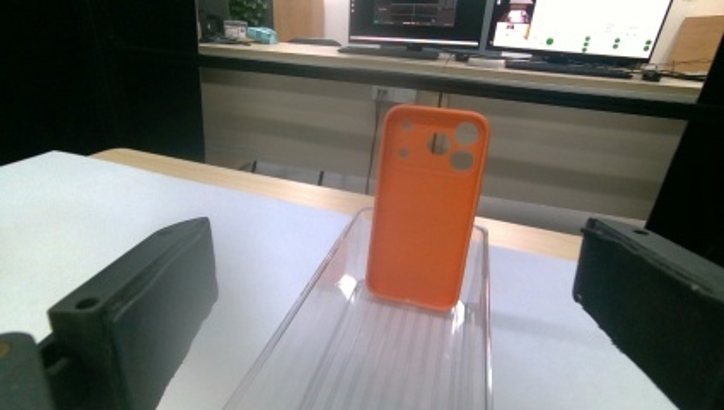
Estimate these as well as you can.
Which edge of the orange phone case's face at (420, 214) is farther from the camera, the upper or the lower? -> the lower edge
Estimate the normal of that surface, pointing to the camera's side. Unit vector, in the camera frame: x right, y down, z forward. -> (-0.24, 0.20, -0.95)
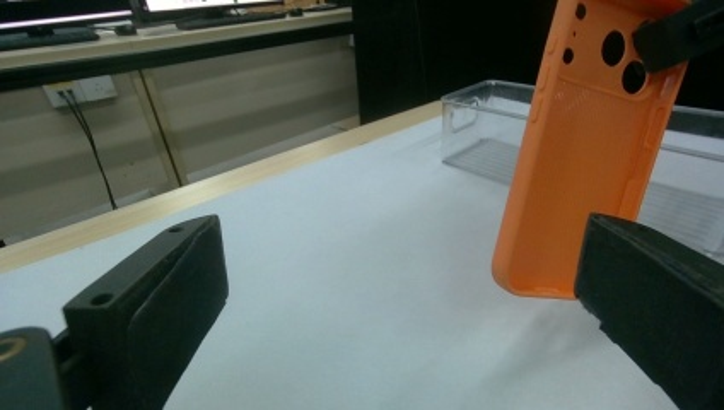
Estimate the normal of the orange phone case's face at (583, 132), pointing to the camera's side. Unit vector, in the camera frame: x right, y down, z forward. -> (0.23, 0.18, -0.96)
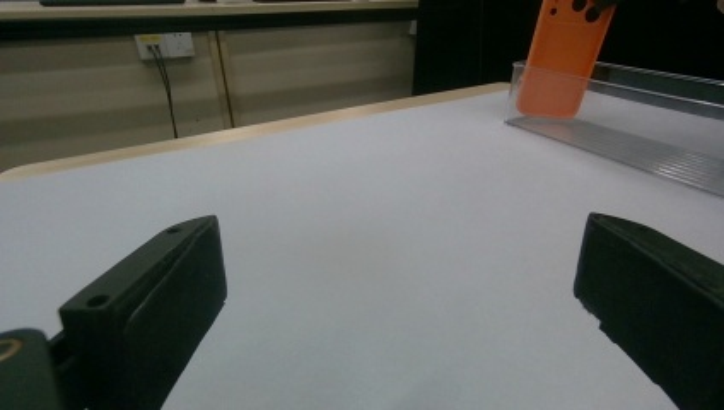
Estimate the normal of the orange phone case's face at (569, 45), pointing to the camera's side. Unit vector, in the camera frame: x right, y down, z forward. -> (-0.42, 0.41, -0.81)
